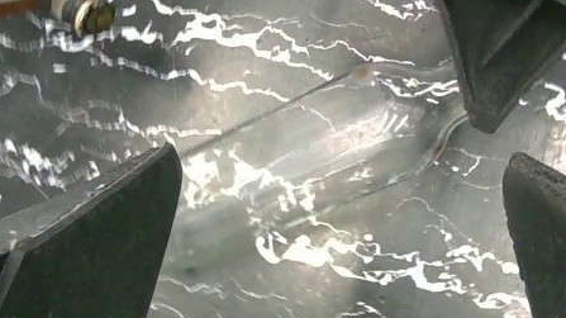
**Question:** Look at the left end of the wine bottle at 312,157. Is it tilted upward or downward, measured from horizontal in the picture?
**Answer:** down

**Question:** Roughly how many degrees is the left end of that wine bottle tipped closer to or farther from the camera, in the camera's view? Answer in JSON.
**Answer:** {"direction": "farther", "degrees": 5}

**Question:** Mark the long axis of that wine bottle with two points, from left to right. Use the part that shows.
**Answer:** 154,234 and 461,84

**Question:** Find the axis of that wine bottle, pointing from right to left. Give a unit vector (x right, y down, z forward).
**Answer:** x=-0.89, y=0.43, z=0.12

